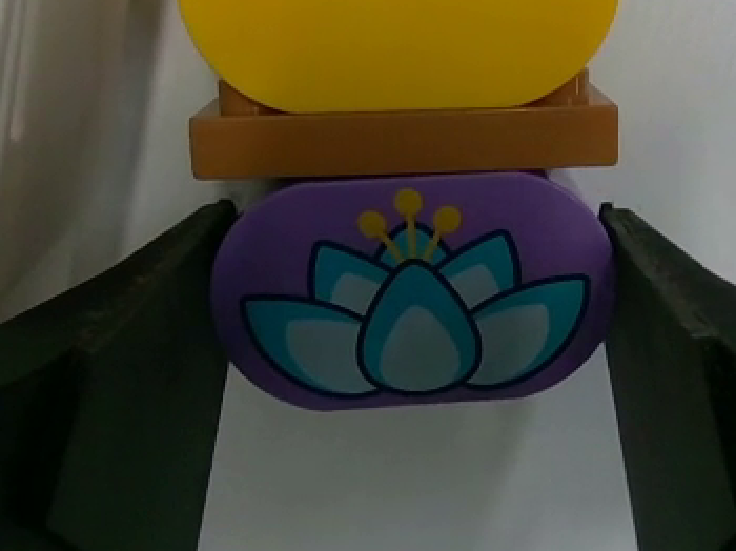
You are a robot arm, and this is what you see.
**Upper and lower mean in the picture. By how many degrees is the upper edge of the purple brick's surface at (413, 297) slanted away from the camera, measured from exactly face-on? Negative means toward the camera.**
-25

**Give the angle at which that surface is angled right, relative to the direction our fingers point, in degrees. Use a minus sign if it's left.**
4

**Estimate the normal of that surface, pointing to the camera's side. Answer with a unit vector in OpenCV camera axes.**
(-0.04, 0.40, -0.92)

